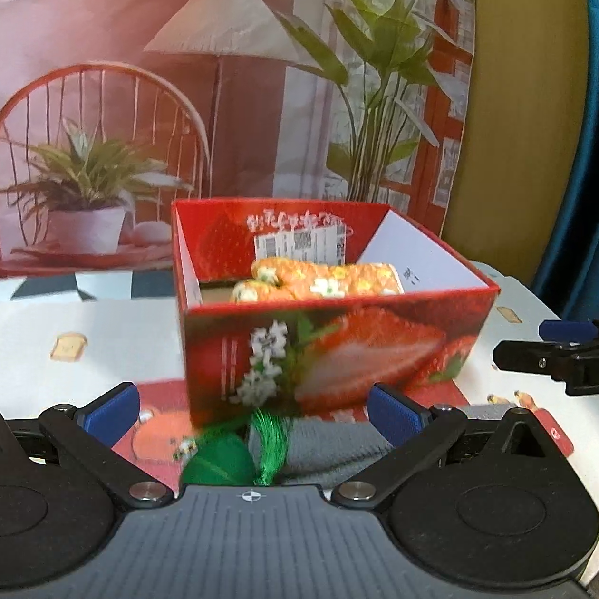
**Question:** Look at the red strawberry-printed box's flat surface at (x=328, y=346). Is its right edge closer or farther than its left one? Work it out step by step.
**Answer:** Normal (right, down, forward): [0.31, 0.55, -0.77]
Result: Farther.

